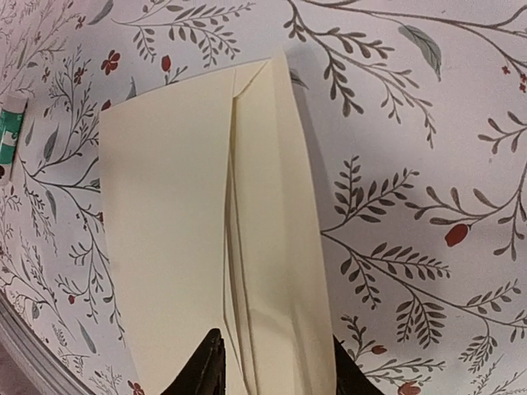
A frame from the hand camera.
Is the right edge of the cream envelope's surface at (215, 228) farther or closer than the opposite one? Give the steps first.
Normal (right, down, forward): x=-0.32, y=0.07, z=-0.94
Result: Closer
